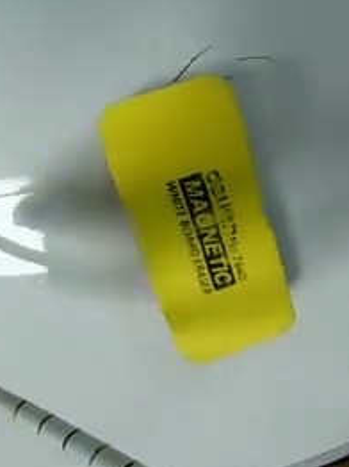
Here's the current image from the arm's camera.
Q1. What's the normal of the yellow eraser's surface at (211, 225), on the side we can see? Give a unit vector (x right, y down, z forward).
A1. (0.02, 0.28, -0.96)

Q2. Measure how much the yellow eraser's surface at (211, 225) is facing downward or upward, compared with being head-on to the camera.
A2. 15° down

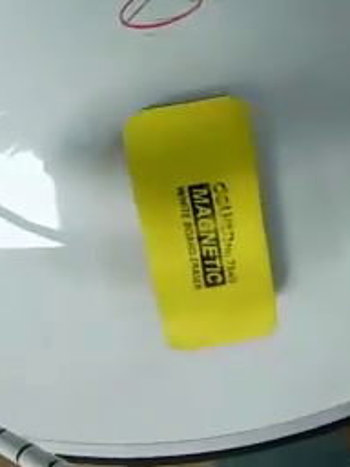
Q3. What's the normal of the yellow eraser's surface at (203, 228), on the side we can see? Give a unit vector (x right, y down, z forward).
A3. (0.01, 0.33, -0.95)

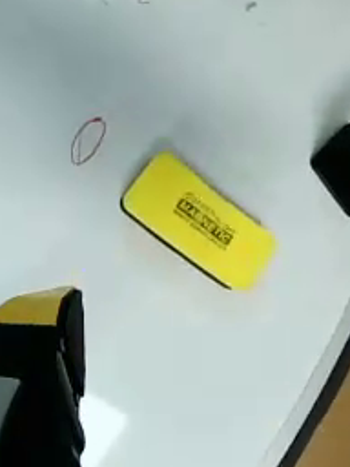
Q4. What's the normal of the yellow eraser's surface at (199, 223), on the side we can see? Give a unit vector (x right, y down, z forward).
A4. (0.25, -0.06, -0.97)

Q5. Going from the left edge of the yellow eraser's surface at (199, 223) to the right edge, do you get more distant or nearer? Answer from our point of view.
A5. more distant

